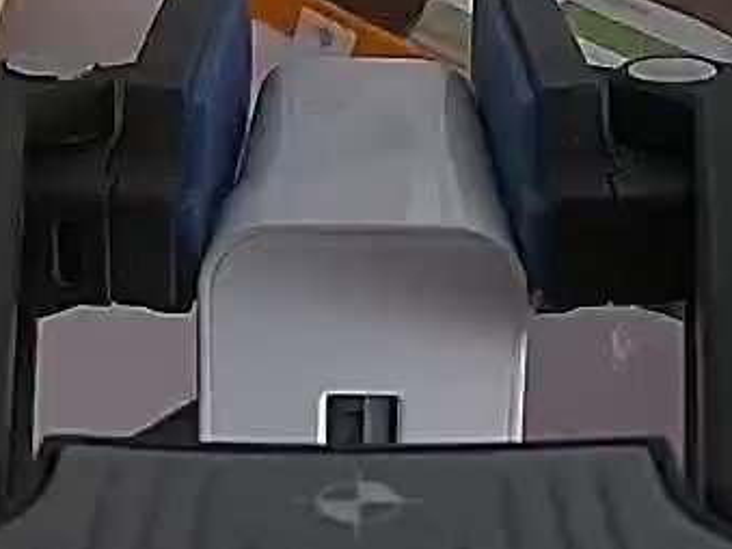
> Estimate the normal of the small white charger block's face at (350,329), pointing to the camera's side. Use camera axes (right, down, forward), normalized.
(-0.01, 0.42, -0.91)
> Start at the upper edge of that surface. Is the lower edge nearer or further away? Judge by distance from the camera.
Further away
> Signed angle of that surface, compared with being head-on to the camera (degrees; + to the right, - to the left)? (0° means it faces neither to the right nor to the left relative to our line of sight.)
-1
